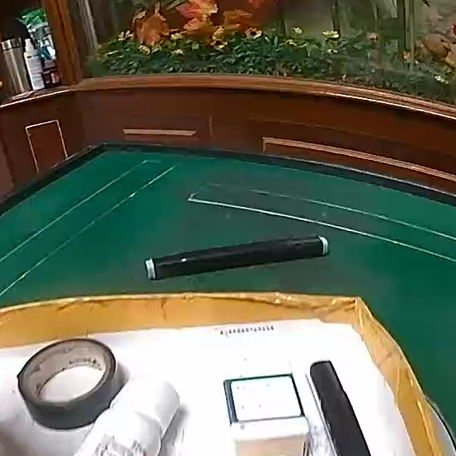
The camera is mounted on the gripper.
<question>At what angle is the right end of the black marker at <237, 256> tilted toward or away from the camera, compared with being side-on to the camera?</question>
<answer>away by 15 degrees</answer>
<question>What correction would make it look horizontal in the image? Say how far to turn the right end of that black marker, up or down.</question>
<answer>turn it down by 8 degrees</answer>
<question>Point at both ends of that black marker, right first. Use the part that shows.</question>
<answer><328, 245> and <146, 271></answer>
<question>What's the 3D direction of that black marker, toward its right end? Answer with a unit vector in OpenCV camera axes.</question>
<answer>[0.96, -0.15, 0.24]</answer>
